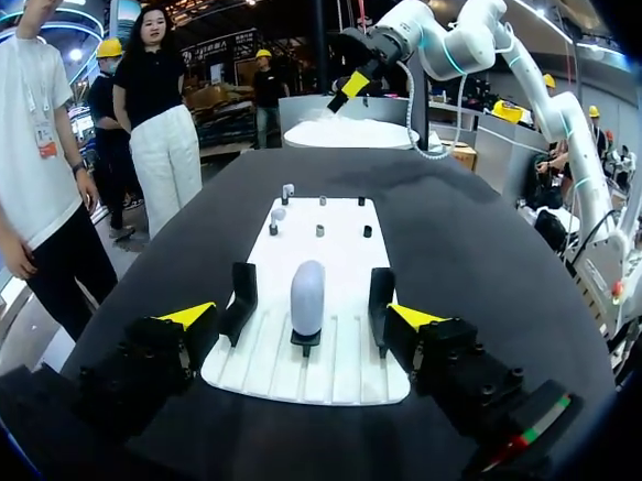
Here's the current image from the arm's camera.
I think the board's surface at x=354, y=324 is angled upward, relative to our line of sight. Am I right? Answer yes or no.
yes
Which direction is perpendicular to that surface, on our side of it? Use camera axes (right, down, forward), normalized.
(0.00, -0.81, -0.58)
